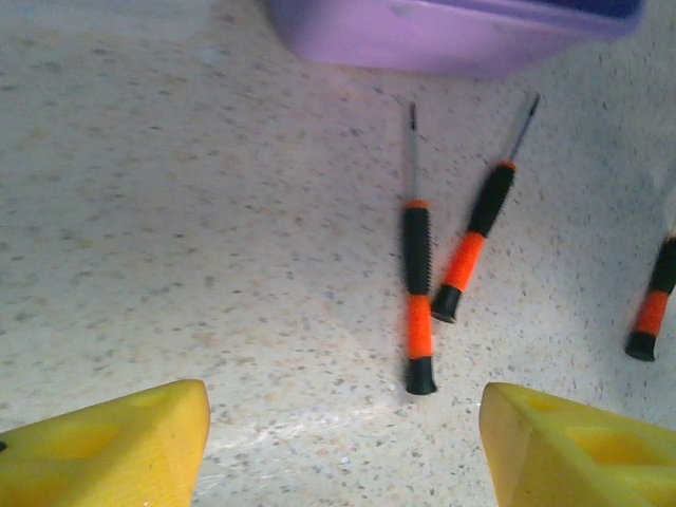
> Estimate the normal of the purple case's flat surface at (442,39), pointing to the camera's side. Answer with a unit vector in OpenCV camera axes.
(0.03, 0.99, 0.14)
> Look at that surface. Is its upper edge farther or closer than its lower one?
closer
